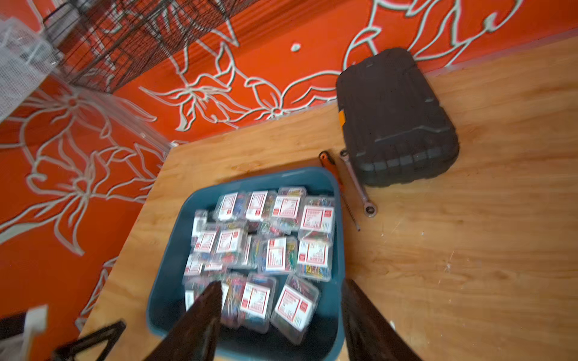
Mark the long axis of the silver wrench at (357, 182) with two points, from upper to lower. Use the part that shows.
(341, 150) and (373, 216)
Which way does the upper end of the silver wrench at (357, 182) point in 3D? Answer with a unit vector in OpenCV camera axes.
x=-0.19, y=-0.77, z=0.61
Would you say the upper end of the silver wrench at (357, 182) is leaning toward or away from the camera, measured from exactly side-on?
Away
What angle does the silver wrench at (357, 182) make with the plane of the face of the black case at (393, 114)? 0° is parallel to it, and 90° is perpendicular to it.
1 deg
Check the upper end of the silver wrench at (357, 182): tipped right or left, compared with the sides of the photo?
Left
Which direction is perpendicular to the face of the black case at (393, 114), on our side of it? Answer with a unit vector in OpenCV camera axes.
x=-0.43, y=-0.48, z=-0.76
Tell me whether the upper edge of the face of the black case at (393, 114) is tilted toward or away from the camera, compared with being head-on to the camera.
Away
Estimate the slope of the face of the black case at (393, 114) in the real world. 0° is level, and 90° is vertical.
0 deg
